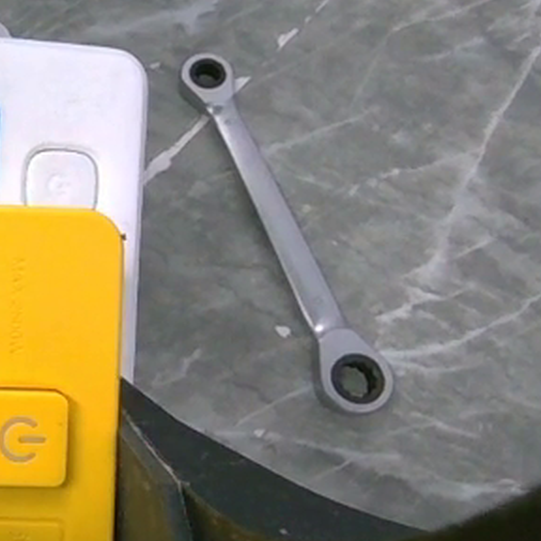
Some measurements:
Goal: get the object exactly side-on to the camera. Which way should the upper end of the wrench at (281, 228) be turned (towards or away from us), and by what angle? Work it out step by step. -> Ends: upper (196, 55); lower (370, 412)
Axis, lower to upper (right, down, forward): (-0.39, -0.89, 0.24)
Result: Turn it 17° towards us
